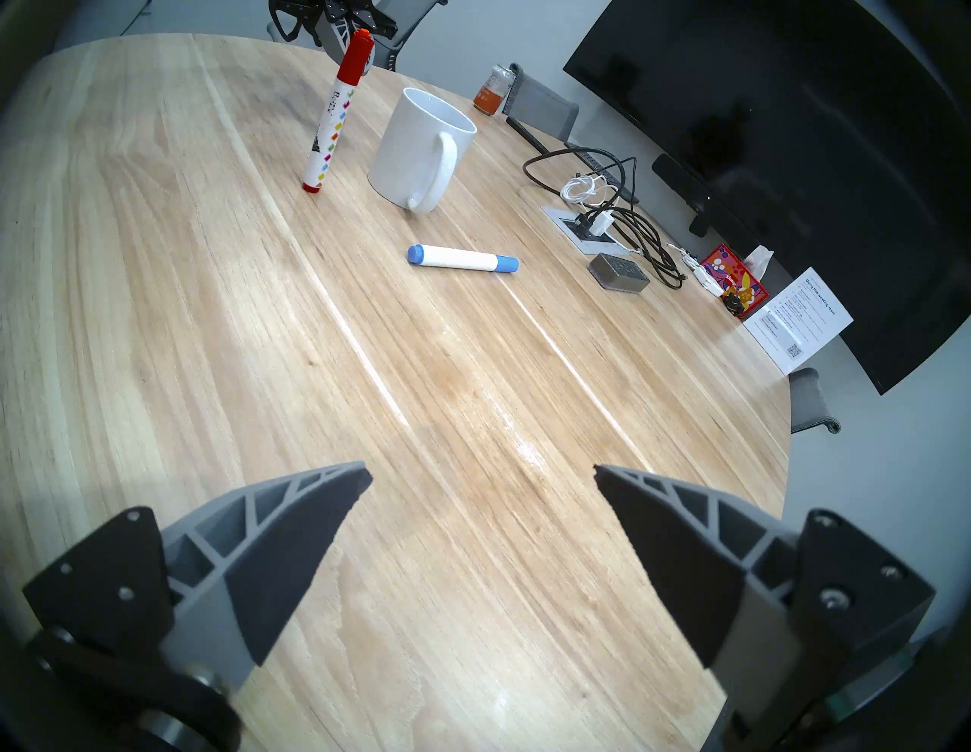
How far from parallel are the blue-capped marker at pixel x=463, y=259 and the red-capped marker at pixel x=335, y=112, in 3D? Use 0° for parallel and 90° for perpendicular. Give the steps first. Ends: left x=407, y=253; right x=518, y=266
Axis, right to left (right, down, forward): (-0.72, 0.13, -0.68)
Other ends: upper x=368, y=30; lower x=310, y=192
Other axis, lower to upper: (0.51, -0.62, -0.60)
Result: 88 deg
